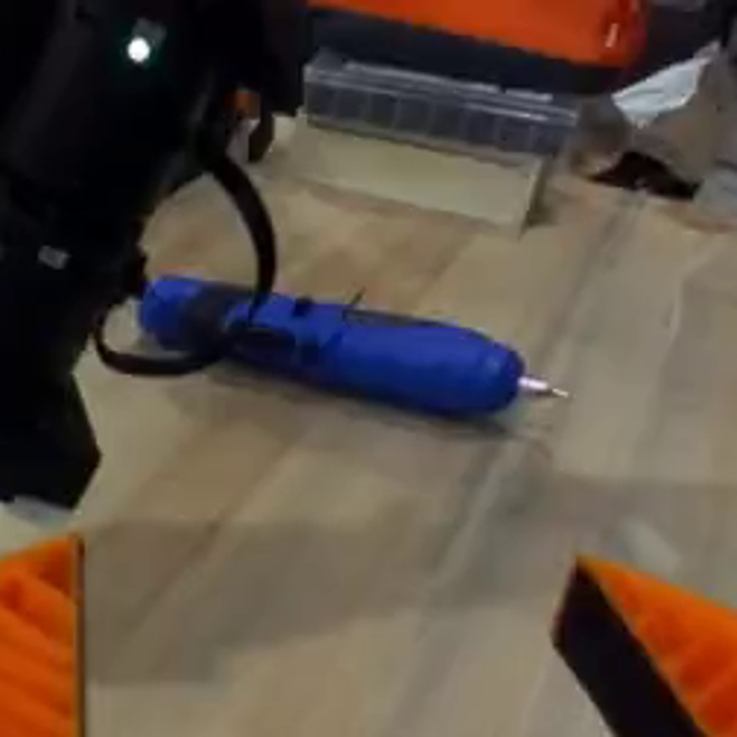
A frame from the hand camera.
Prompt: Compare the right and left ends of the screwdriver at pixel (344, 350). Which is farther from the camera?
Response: the left end

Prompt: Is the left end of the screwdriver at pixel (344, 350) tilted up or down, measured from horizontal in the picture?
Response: up

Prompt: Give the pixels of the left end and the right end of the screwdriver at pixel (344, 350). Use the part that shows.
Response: (141, 303) and (564, 401)

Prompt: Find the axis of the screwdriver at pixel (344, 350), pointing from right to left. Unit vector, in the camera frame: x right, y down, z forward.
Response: (-0.96, -0.25, 0.15)

